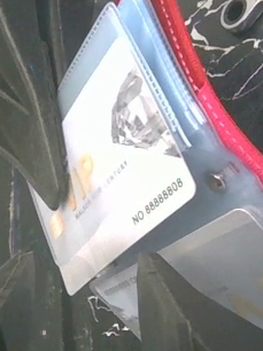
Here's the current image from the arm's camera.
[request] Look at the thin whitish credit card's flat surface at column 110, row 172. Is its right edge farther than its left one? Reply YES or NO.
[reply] NO
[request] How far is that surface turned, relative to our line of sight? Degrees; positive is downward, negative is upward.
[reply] 4
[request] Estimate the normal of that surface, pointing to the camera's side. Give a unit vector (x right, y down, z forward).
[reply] x=-0.79, y=0.04, z=-0.62
